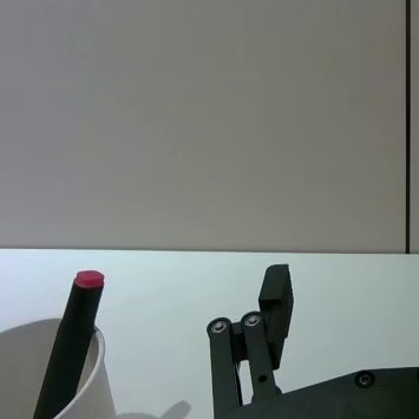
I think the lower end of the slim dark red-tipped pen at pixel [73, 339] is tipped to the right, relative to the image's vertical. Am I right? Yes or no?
No
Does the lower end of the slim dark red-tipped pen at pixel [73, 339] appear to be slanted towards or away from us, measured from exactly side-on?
Away
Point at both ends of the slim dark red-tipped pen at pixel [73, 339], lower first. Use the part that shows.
[48, 418] and [93, 270]
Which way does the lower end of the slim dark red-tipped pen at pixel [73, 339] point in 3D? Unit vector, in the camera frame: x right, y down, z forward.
[-0.23, 0.96, 0.16]
